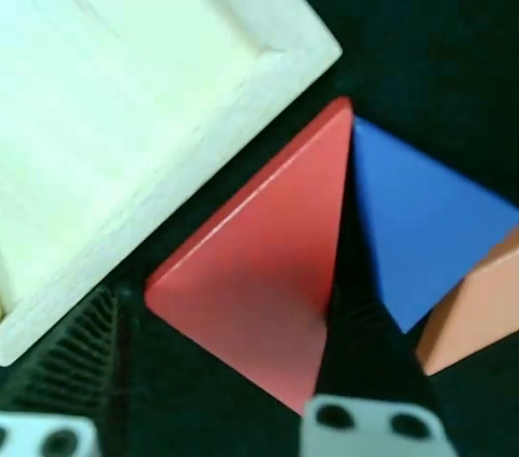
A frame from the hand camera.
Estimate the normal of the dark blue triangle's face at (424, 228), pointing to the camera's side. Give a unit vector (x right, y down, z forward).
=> x=0.06, y=0.47, z=-0.88
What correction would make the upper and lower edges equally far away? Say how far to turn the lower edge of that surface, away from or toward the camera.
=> turn it 30 deg toward the camera
